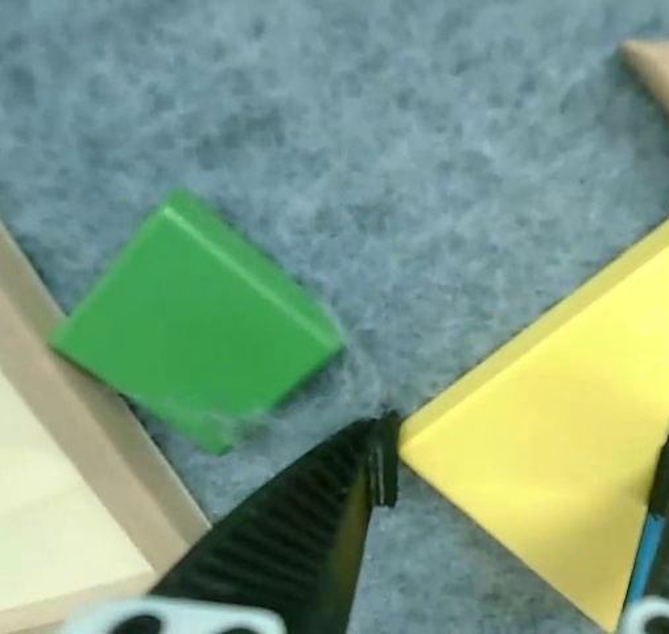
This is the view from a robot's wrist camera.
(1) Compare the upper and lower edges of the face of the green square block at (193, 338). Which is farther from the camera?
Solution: Lower
